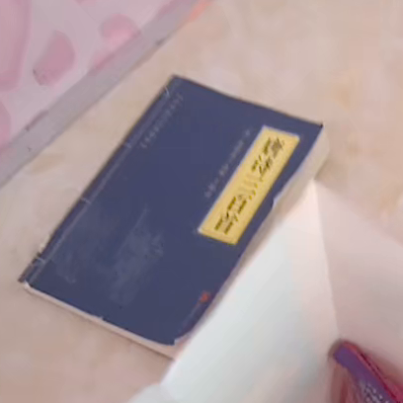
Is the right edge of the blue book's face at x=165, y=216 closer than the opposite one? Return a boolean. True
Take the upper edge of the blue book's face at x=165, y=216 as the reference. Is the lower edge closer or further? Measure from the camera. Closer.
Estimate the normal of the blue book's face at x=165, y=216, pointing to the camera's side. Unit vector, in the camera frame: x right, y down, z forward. (-0.30, -0.62, -0.73)
